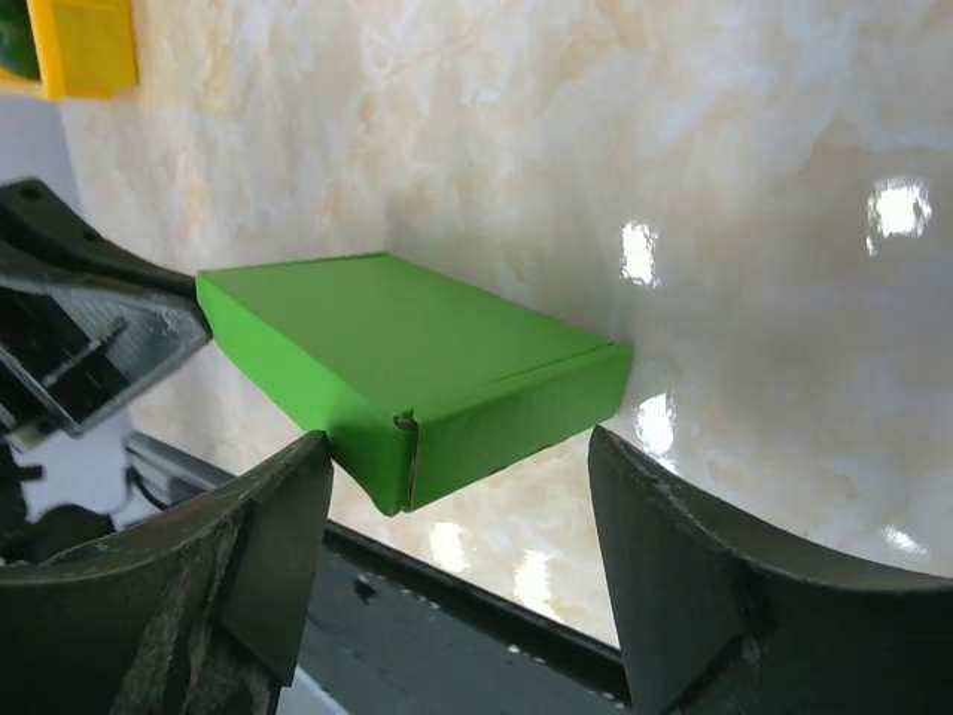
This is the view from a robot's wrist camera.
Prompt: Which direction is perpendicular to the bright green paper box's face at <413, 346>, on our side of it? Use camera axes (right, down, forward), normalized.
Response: [0.10, -0.92, -0.39]

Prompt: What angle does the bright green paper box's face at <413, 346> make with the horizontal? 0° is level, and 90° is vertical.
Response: 89 degrees

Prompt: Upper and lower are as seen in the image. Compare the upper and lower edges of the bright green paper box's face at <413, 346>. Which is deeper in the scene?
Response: Upper

